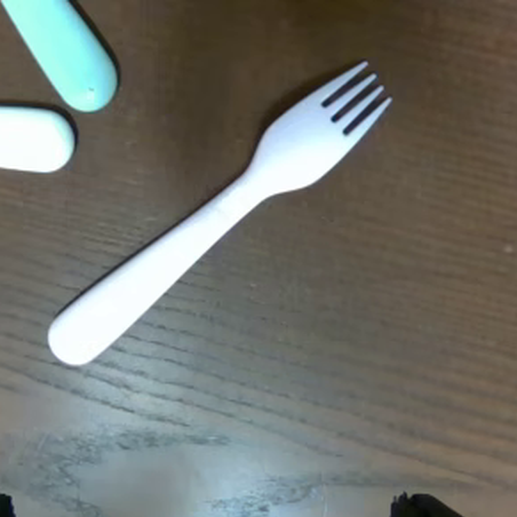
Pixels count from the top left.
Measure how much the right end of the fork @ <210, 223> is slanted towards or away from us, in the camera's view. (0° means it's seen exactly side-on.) 7 degrees towards us
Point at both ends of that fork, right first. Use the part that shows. <379, 79> and <55, 355>
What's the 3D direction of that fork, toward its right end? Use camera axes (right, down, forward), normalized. (0.77, -0.63, -0.09)
